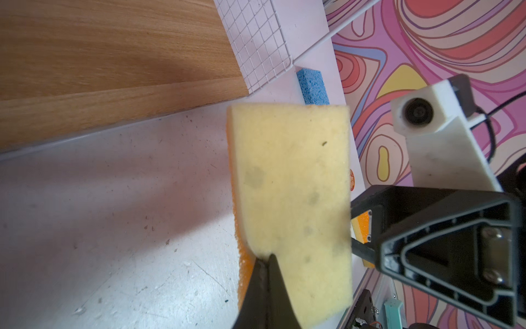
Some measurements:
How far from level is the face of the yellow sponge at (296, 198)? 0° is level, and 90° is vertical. 26°
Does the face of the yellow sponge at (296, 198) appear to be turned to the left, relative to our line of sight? no
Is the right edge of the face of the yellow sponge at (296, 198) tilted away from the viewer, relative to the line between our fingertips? yes
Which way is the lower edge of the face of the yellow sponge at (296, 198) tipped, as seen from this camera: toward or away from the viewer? away
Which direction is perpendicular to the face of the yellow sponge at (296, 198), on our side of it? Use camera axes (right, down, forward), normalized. x=0.39, y=0.07, z=-0.92
